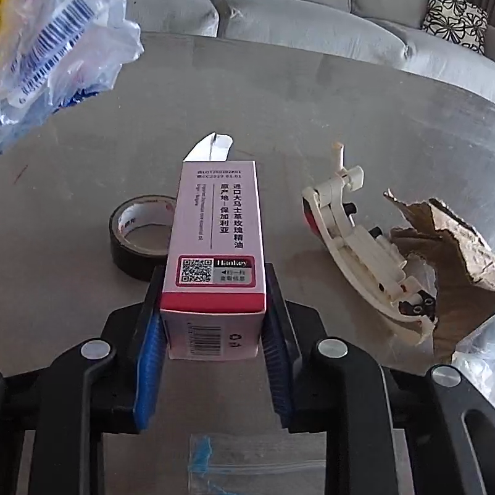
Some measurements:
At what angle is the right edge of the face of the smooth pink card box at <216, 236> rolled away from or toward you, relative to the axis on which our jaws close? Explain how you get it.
Normal (right, down, forward): [0.02, -0.63, -0.77]
Line between the fingertips: [1.00, 0.00, 0.09]
Result: 2 degrees toward

